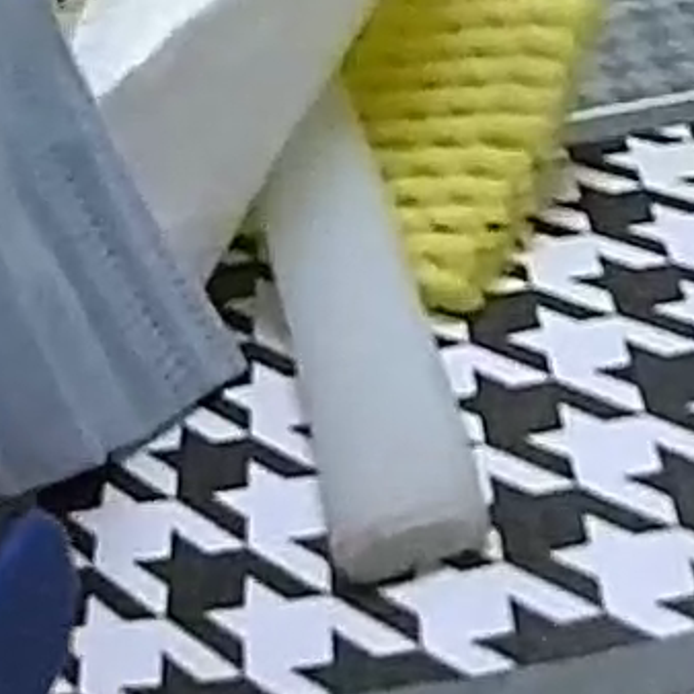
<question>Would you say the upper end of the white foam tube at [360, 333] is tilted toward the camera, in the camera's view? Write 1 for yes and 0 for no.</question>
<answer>0</answer>
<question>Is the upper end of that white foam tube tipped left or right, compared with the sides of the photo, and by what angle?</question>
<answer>left by 14°</answer>
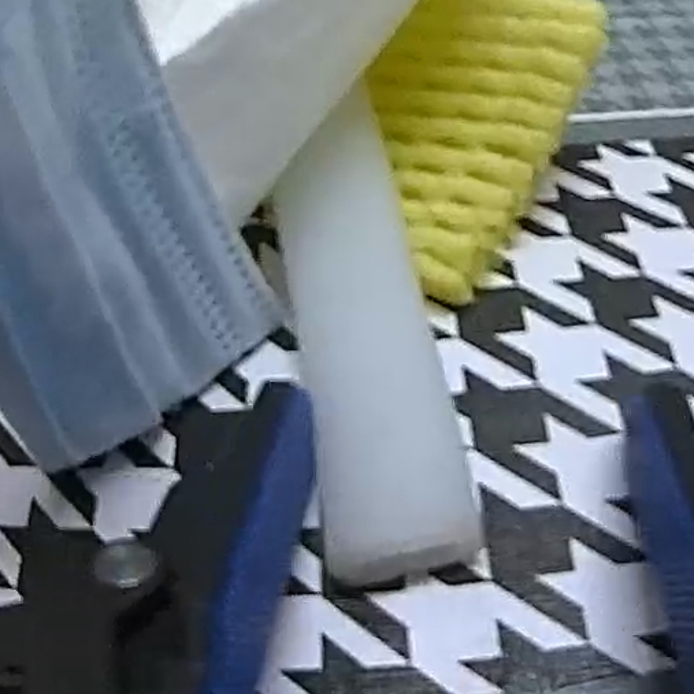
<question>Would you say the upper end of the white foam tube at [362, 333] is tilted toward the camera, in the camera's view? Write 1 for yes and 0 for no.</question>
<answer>0</answer>
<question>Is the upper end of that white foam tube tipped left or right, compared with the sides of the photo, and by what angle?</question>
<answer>left by 12°</answer>
